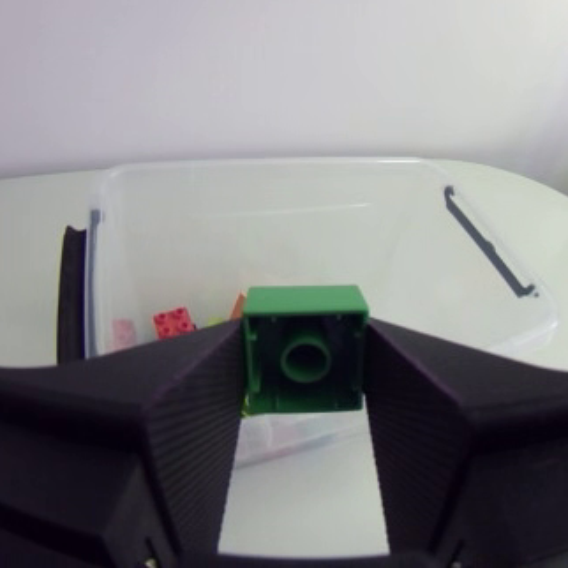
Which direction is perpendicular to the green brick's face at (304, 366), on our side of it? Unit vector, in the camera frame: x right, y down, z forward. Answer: [-0.05, 0.29, -0.95]
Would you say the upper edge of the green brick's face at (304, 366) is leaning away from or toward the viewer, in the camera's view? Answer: toward
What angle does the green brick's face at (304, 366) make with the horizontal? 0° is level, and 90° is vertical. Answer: 59 degrees
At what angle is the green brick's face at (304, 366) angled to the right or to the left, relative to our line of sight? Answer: 0 degrees
